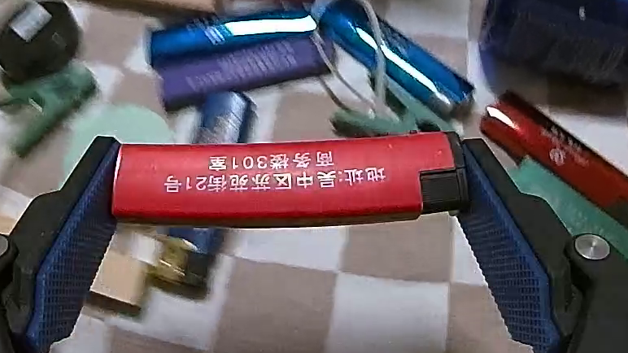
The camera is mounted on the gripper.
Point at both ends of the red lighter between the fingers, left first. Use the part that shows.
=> (x=111, y=184) and (x=469, y=174)
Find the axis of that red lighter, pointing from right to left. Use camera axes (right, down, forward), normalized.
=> (-1.00, 0.04, -0.02)
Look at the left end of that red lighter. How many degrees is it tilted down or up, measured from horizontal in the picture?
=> 2° down
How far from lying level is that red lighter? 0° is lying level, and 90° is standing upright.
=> 3°
